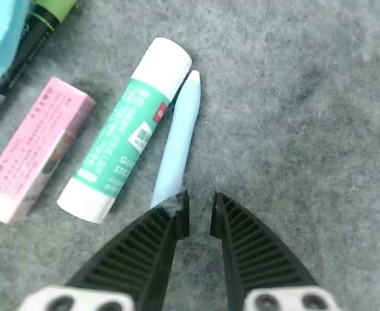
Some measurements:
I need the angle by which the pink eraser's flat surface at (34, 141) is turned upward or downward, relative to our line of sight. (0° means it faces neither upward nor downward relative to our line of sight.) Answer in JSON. {"direction": "up", "degrees": 6}
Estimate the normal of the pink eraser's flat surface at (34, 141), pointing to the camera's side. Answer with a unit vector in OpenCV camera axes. x=0.13, y=-0.06, z=-0.99
